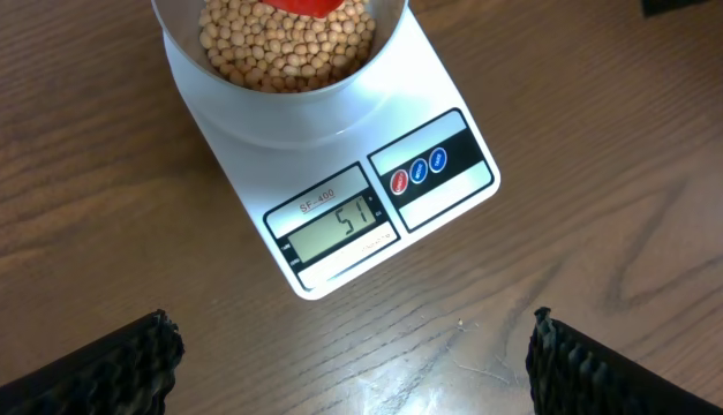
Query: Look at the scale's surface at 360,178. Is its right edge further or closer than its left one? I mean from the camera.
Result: Further
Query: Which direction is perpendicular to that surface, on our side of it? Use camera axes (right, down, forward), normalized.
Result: (0.15, 0.01, -0.99)
